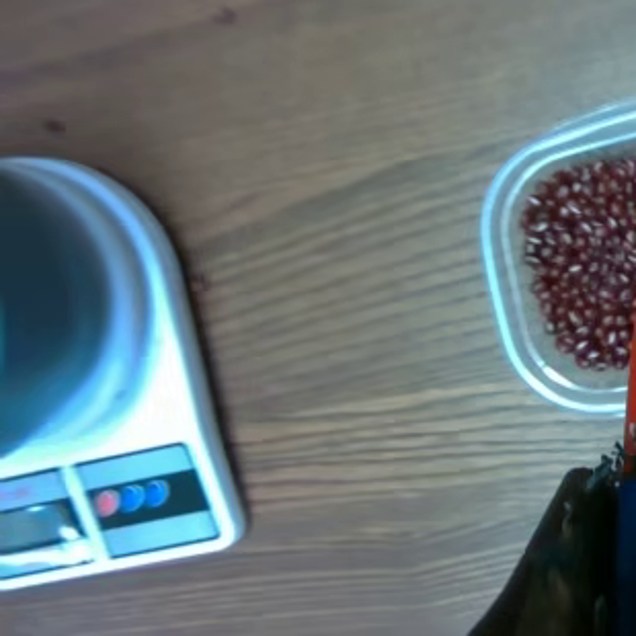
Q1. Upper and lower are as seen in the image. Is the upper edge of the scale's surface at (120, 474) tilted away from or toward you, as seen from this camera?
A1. Toward me.

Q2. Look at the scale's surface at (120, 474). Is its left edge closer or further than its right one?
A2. Further.

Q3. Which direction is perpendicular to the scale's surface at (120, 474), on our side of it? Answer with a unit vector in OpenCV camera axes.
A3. [-0.50, 0.21, -0.84]

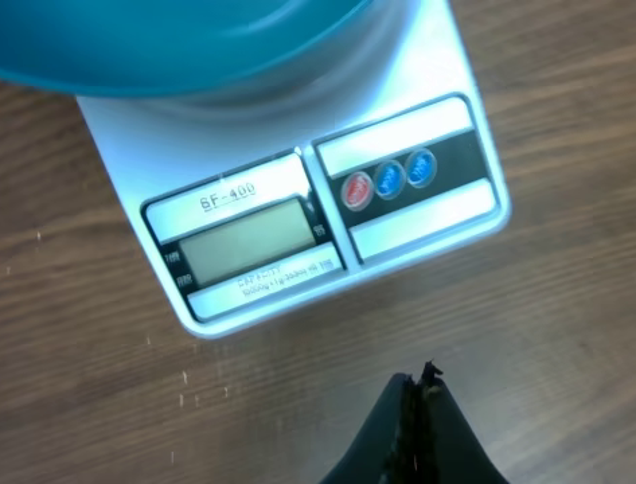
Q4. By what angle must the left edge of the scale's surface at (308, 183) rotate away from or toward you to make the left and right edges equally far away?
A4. Turn it 5° toward me.

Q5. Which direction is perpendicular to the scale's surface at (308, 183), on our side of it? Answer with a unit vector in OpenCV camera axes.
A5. [-0.07, 0.17, -0.98]

